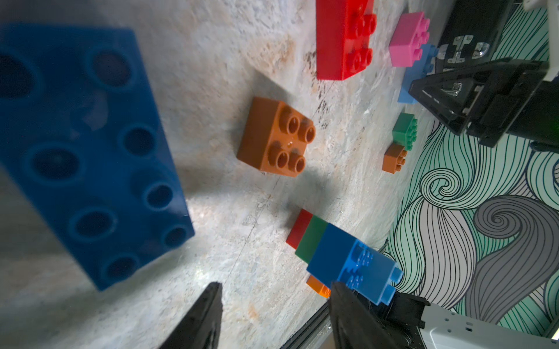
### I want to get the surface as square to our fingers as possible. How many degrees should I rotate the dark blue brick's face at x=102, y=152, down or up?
turn it up by 3 deg

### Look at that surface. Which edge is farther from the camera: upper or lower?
the lower edge

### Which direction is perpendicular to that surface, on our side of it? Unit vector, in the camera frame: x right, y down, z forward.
[0.71, 0.34, -0.62]

